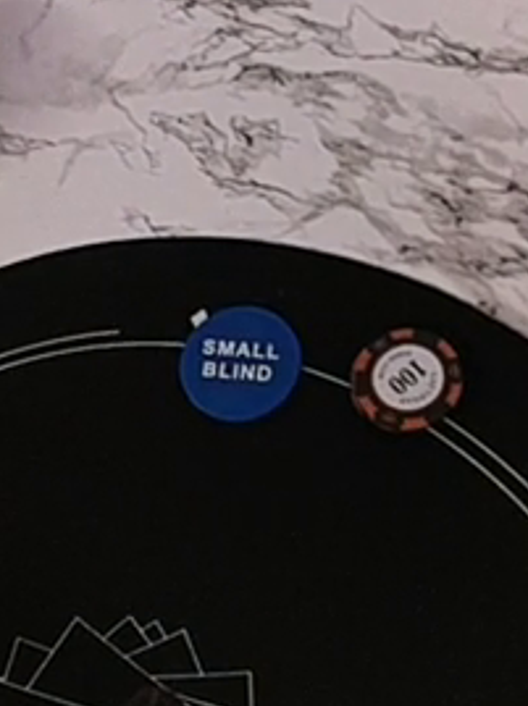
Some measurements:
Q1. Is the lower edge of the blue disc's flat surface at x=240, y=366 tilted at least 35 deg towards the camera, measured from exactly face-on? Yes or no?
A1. no

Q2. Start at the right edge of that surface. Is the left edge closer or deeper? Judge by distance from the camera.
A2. deeper

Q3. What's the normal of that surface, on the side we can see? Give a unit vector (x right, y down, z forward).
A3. [-0.20, -0.41, -0.89]

